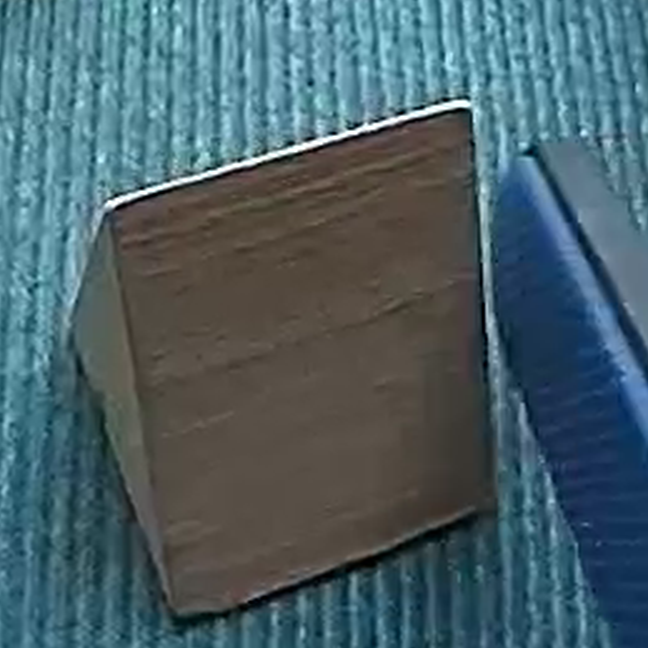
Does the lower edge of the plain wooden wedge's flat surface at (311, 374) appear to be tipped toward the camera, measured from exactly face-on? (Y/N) N
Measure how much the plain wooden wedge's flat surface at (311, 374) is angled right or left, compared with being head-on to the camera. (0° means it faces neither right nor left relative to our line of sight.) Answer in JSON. {"direction": "right", "degrees": 26}
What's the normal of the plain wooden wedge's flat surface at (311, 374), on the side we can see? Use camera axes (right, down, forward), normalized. x=0.41, y=0.40, z=-0.82
